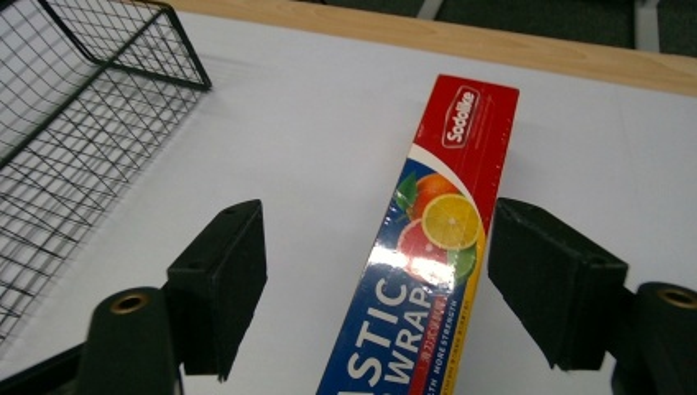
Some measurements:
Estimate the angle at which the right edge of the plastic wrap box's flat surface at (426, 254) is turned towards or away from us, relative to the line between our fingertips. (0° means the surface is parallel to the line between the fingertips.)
Towards by 5 degrees.
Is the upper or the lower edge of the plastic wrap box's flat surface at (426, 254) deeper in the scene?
Upper.
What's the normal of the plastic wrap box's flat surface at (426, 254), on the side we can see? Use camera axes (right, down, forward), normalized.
[-0.08, -0.50, -0.86]
